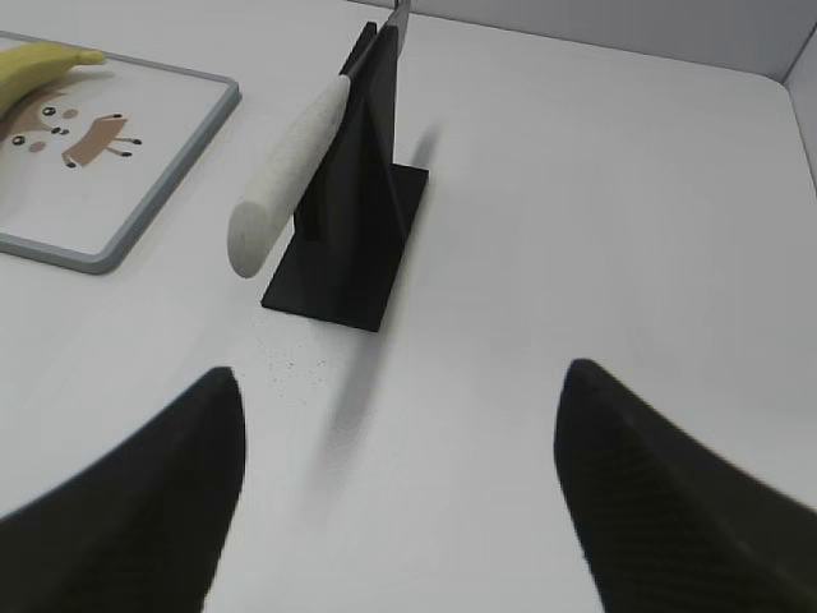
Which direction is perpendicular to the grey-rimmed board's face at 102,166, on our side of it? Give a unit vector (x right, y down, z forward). [0.05, -0.59, -0.80]
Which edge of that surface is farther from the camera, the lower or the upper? the upper edge
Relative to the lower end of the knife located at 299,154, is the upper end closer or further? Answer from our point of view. further
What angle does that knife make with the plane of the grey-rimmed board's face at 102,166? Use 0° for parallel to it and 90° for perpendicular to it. 4 deg
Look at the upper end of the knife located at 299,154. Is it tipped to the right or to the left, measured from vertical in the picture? to the right
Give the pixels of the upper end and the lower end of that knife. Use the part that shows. 374,36 and 226,267
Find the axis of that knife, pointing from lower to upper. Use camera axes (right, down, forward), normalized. [0.24, -0.72, 0.65]
